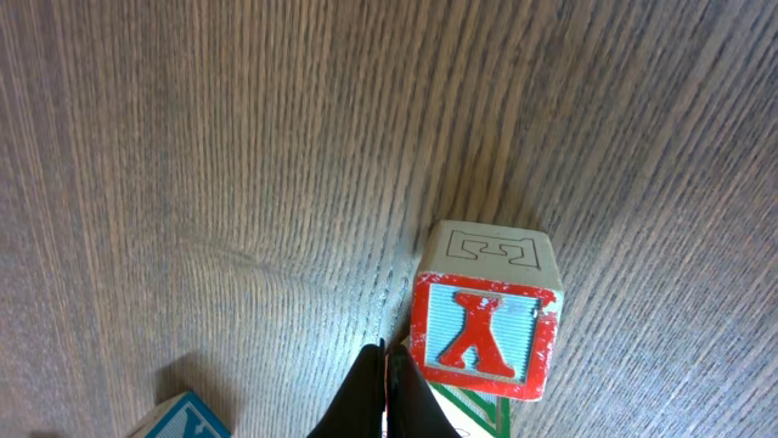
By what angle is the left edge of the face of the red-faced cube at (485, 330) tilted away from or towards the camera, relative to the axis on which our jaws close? Away from the camera by 14°
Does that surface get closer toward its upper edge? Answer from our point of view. Yep
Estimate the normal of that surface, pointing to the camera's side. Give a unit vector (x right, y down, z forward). (-0.24, 0.33, -0.91)
